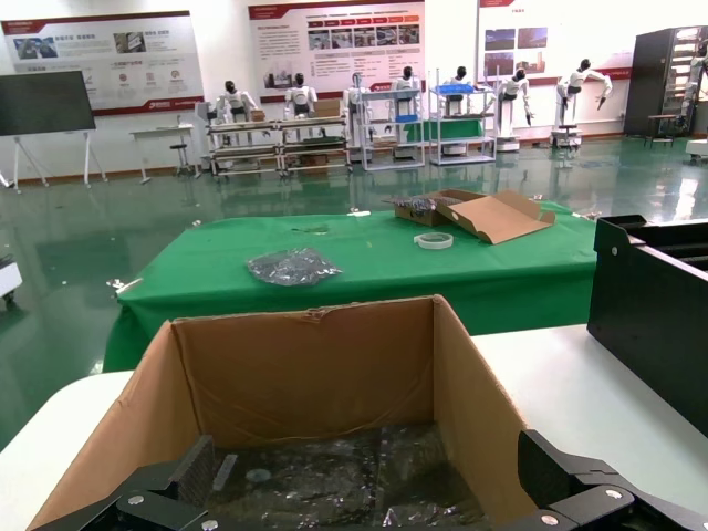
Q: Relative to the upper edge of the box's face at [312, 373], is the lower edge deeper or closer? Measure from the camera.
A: deeper
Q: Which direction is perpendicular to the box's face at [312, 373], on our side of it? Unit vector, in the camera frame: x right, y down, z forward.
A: x=0.08, y=0.34, z=-0.94
